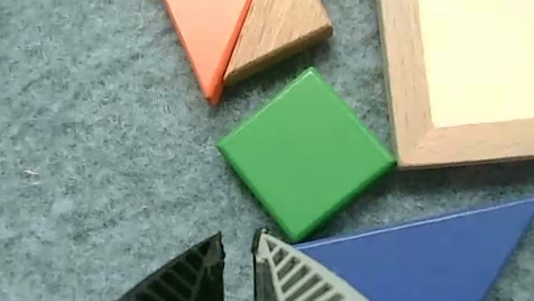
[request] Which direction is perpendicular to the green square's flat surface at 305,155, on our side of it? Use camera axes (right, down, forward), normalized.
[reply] [-0.12, -0.18, -0.98]
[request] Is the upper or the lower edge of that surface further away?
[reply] Upper.
